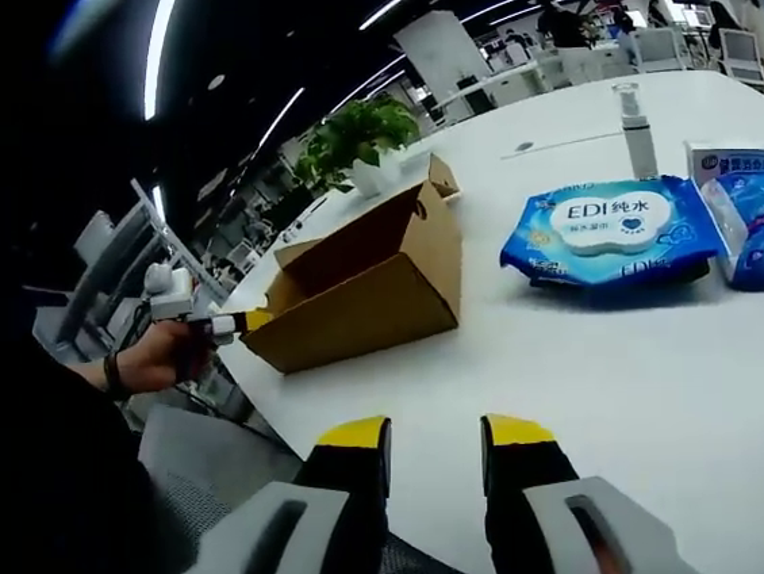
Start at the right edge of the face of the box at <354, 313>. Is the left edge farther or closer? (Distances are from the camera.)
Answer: Farther
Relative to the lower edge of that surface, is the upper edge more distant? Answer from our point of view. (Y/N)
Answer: N
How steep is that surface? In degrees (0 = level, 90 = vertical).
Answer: 89 degrees
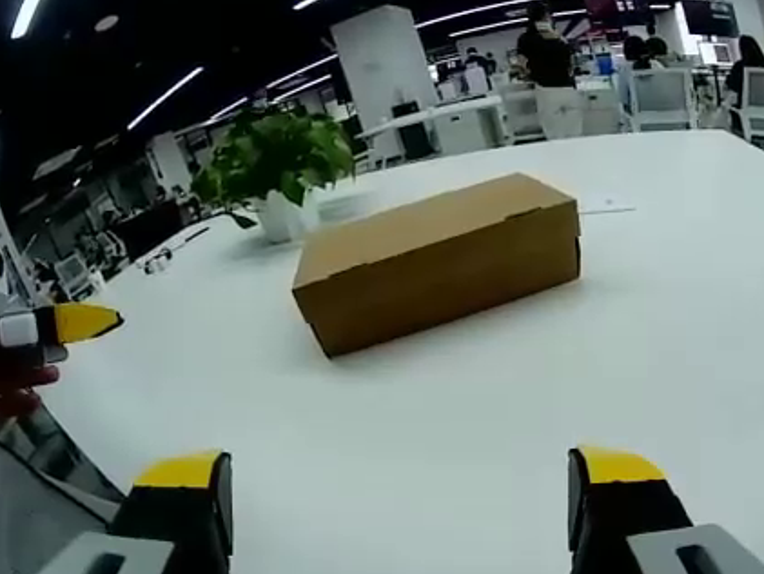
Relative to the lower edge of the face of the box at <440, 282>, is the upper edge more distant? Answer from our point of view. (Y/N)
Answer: N
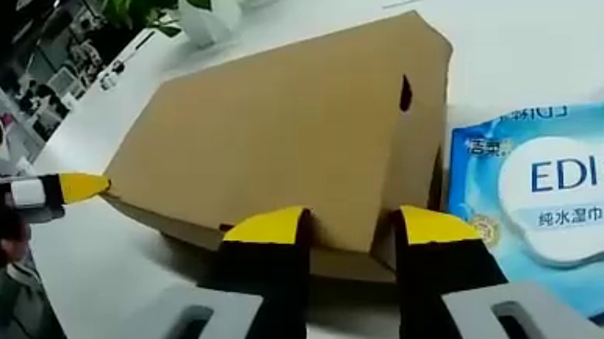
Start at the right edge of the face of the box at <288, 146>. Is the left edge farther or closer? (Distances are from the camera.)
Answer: Farther
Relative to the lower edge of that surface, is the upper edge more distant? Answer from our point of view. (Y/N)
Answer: Y
